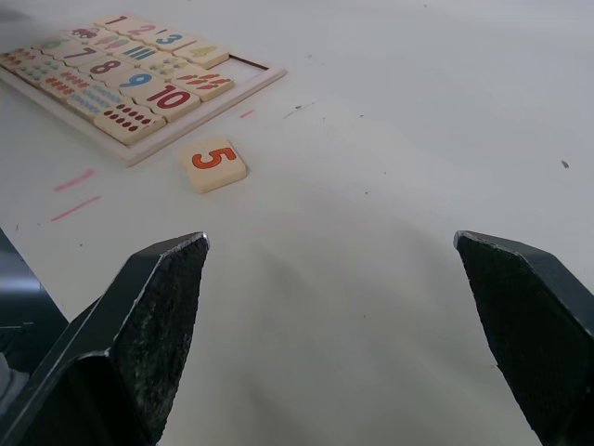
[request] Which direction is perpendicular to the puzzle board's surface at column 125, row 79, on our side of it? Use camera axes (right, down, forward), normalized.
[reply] [-0.03, -0.66, -0.75]
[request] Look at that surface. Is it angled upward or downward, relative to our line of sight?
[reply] Upward
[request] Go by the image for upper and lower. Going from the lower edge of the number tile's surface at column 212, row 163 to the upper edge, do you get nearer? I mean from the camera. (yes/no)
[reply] No
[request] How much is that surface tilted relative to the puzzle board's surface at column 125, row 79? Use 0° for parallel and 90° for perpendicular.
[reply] 2°
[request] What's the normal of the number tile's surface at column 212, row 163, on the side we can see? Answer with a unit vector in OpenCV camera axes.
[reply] [-0.07, -0.64, -0.76]
